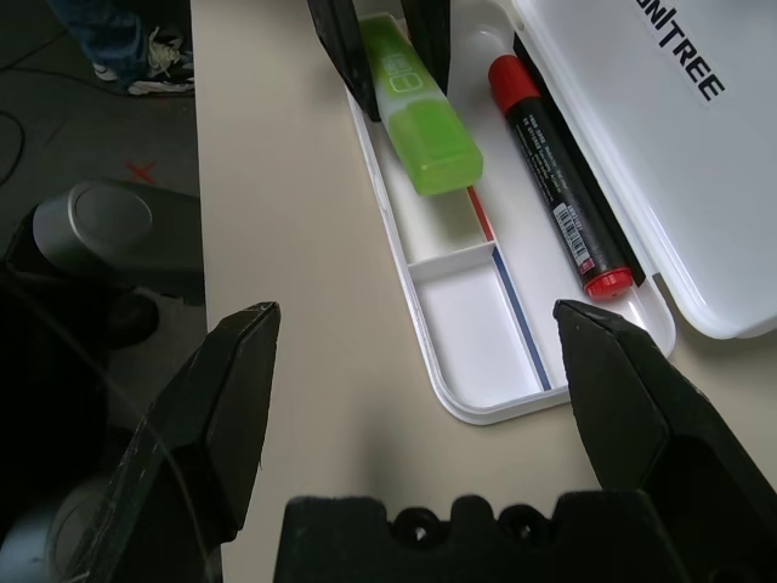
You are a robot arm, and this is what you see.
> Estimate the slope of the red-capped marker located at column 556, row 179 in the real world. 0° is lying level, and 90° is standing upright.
0°.
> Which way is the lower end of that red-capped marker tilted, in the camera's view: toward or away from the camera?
Toward.
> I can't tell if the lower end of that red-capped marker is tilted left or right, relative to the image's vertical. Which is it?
Right.
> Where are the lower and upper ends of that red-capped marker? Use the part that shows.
column 612, row 297 and column 499, row 58
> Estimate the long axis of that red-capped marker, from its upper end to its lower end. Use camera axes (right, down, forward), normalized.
x=0.22, y=0.88, z=-0.41
